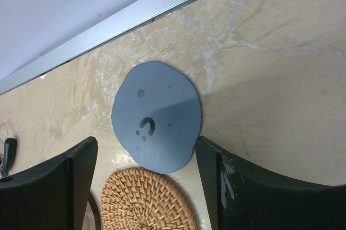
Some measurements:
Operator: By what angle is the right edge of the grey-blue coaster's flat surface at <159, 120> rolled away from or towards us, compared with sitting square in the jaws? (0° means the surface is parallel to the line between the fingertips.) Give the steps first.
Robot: Normal (right, down, forward): (-0.38, 0.08, -0.92)
Line between the fingertips: (0.99, 0.00, 0.11)
Result: 29° towards us.
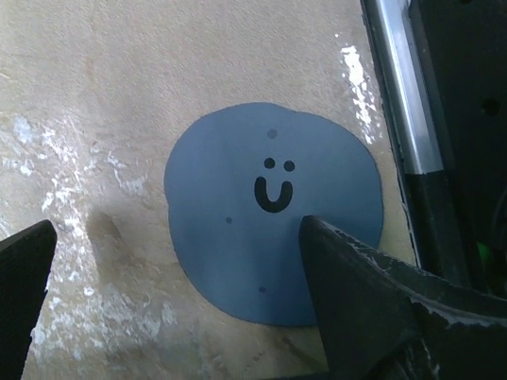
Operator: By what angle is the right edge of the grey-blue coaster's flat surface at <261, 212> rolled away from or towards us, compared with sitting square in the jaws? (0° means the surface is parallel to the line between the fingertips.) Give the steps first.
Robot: Normal (right, down, forward): (0.02, 0.06, -1.00)
Line between the fingertips: (0.99, 0.00, 0.13)
Result: 6° towards us.
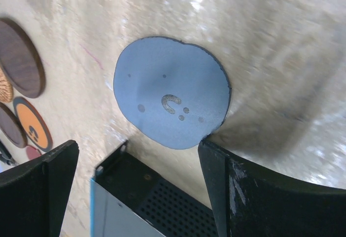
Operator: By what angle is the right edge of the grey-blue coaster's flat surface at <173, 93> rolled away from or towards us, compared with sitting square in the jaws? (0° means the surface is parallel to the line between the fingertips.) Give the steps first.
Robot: Normal (right, down, forward): (-0.46, 0.46, -0.76)
Line between the fingertips: (0.99, 0.00, 0.15)
Result: 35° towards us.
